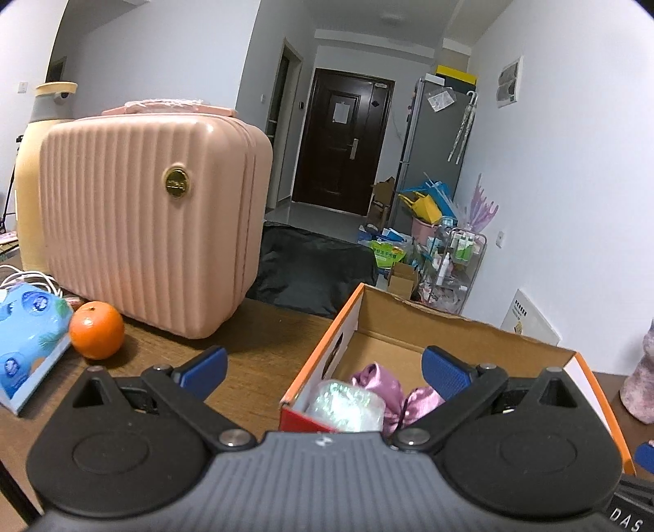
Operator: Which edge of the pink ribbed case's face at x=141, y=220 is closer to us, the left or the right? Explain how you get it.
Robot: Normal (right, down, forward): x=-0.11, y=0.36, z=-0.93
Result: right
